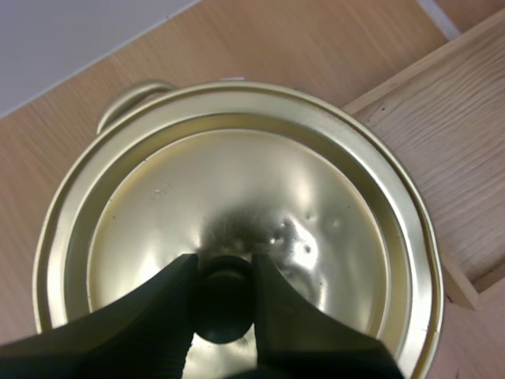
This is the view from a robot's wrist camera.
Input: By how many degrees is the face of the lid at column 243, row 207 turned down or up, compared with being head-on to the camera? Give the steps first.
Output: Normal (right, down, forward): (-0.06, 0.00, -1.00)
Result: 4 degrees down.
